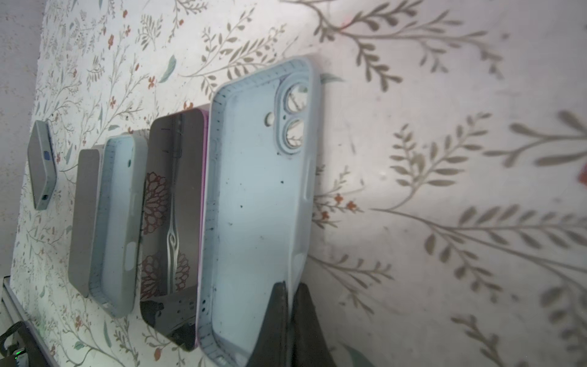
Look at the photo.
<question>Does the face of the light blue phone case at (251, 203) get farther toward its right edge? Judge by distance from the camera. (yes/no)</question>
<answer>No</answer>
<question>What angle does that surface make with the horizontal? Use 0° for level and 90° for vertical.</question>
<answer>0°</answer>
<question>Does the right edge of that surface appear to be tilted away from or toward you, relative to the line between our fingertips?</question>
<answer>Toward me</answer>
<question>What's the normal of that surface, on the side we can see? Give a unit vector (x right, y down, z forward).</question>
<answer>[-0.49, -0.05, -0.87]</answer>
